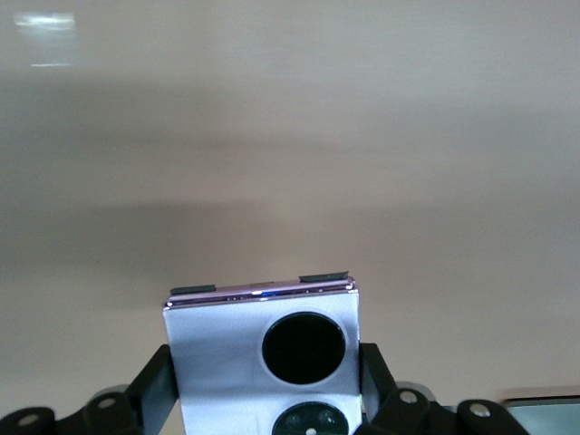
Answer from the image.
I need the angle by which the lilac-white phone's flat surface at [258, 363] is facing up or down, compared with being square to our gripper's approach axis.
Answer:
6° down
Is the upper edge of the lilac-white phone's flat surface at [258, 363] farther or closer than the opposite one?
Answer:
closer
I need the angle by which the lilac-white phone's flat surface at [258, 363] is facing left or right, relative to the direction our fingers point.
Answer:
0°
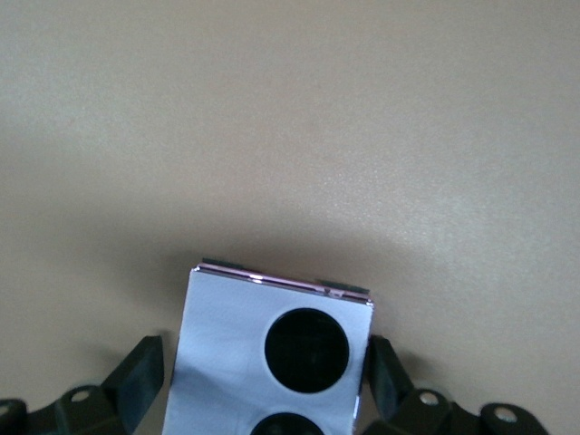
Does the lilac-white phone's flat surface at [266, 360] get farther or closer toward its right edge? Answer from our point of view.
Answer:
closer
